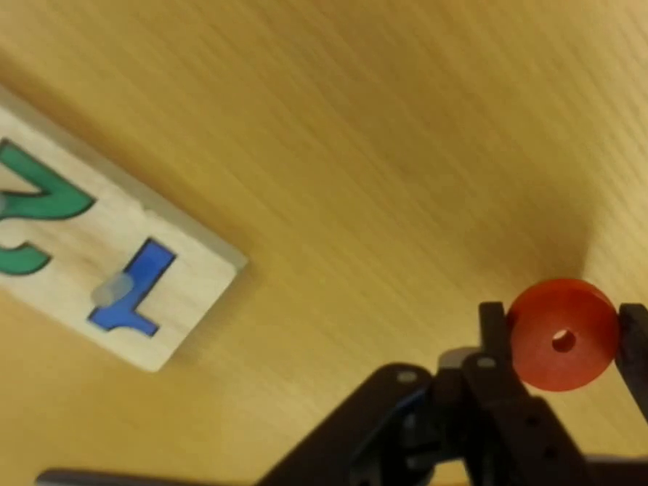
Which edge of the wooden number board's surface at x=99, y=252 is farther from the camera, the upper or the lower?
The lower edge.
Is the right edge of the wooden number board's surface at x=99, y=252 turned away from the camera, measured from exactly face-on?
No.
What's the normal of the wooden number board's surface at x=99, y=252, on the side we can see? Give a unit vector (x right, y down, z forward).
[-0.17, 0.35, -0.92]
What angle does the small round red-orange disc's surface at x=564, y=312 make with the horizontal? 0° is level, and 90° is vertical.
11°.
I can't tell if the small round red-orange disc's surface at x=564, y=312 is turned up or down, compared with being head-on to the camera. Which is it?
Down.
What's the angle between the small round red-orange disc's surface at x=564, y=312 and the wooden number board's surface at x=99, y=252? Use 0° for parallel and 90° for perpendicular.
11°.
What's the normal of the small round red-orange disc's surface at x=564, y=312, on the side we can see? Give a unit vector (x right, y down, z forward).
[-0.08, 0.19, -0.98]
